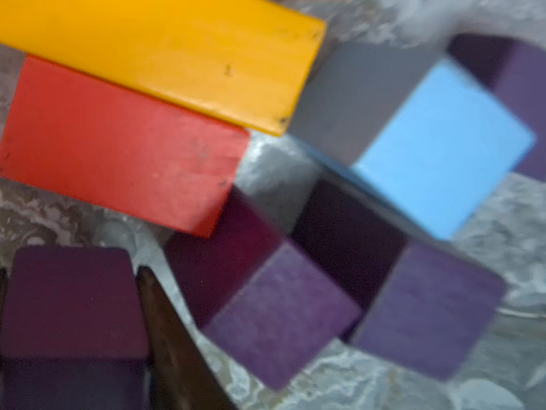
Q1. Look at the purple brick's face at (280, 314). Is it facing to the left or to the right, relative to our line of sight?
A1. right

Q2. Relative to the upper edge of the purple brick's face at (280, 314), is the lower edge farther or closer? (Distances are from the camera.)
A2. farther

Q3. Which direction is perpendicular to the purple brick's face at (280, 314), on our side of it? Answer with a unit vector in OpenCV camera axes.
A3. (0.48, 0.44, -0.76)

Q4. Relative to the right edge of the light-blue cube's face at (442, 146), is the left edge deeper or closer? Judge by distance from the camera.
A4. closer

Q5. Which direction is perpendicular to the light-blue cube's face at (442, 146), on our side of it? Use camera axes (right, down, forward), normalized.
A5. (0.47, 0.44, -0.76)

